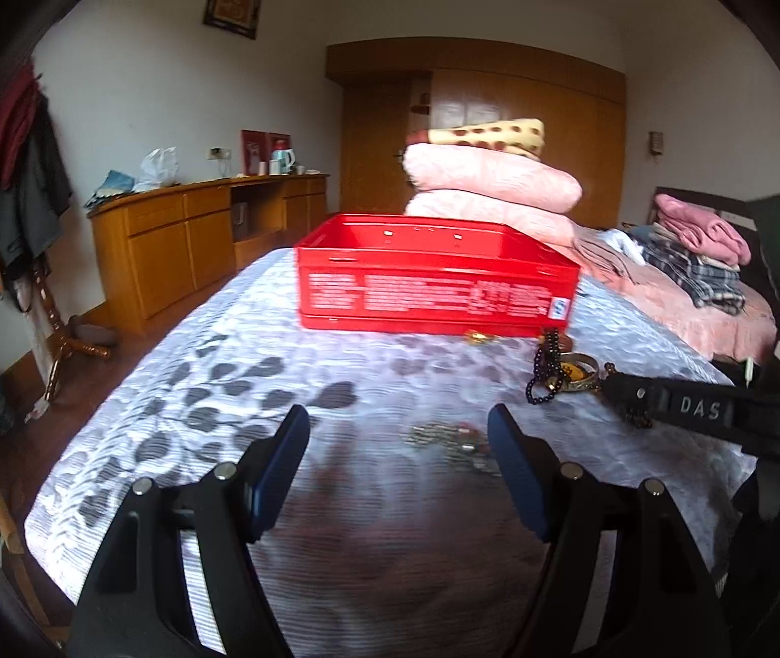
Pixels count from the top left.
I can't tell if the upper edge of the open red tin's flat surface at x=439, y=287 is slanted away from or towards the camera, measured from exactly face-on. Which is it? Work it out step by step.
Normal (right, down, forward): x=-0.01, y=0.46, z=-0.89
Result: Towards the camera
